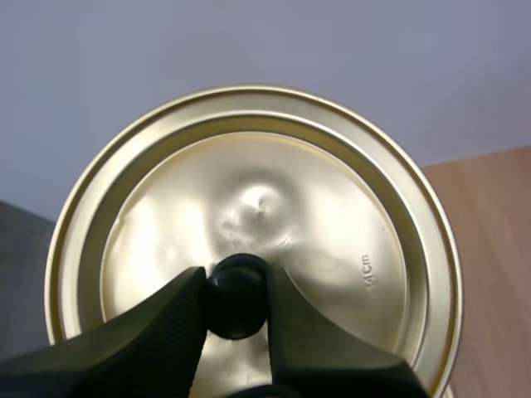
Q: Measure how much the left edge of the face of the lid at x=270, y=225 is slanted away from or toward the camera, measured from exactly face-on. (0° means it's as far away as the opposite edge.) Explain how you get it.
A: Normal (right, down, forward): (-0.08, -0.11, -0.99)
Result: 4 deg away from the camera
